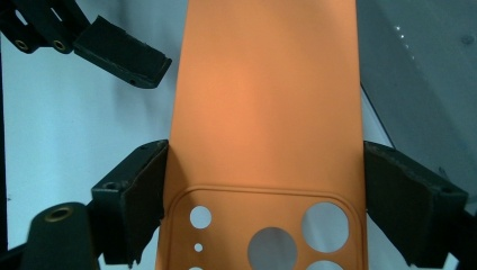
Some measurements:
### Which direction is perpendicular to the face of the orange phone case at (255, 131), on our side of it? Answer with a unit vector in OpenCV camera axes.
(-0.04, -0.23, -0.97)

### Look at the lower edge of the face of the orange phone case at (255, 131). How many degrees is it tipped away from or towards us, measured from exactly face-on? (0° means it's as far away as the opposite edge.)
Towards by 14 deg.

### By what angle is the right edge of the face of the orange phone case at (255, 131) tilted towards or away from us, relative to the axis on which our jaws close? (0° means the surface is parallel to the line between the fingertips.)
Towards by 3 deg.

